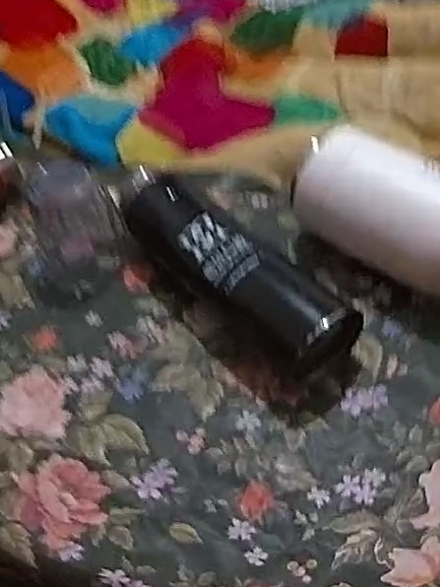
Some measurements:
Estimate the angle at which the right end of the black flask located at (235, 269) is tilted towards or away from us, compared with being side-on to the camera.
35° towards us
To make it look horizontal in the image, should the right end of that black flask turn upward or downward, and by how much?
turn it 37° upward
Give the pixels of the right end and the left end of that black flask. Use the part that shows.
(348, 351) and (126, 183)
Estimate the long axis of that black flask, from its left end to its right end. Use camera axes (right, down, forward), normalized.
x=0.65, y=0.54, z=-0.53
